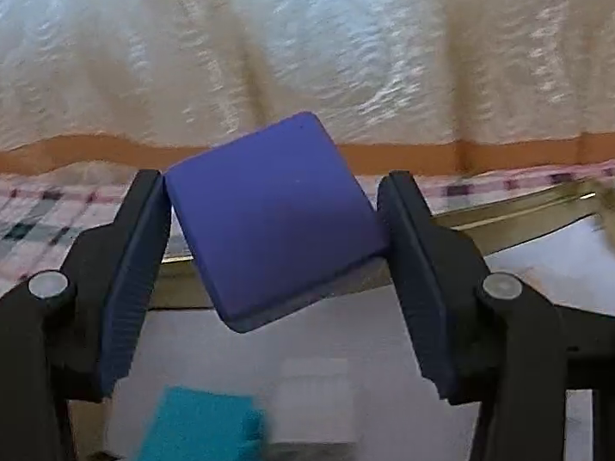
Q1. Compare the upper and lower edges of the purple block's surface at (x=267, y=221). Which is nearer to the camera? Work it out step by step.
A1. Normal (right, down, forward): [0.01, -0.37, -0.93]
Result: lower

